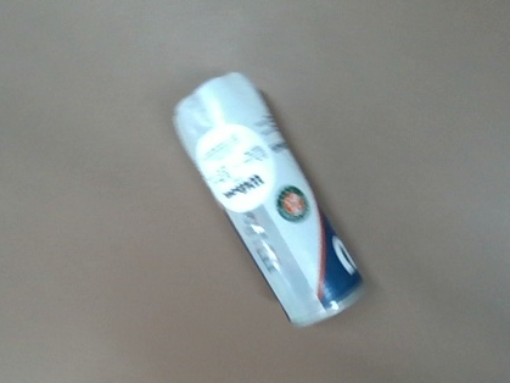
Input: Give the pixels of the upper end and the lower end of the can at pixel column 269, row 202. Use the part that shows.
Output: column 201, row 85 and column 334, row 314
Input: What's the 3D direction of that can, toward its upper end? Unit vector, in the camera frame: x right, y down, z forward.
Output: x=-0.51, y=-0.86, z=0.00
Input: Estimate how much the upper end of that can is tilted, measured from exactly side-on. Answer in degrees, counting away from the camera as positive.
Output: -2
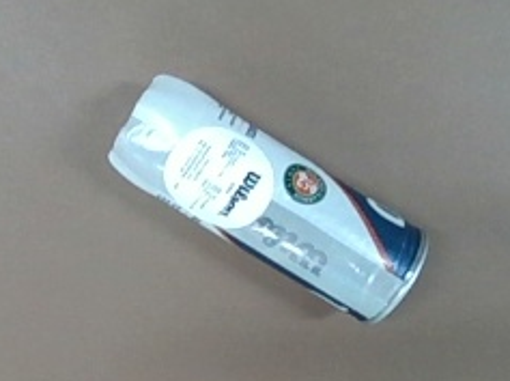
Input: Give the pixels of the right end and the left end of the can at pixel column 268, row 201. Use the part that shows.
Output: column 409, row 289 and column 129, row 114
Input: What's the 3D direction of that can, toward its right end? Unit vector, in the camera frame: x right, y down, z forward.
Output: x=0.84, y=0.53, z=0.14
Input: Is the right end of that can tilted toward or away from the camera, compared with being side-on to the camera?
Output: Away
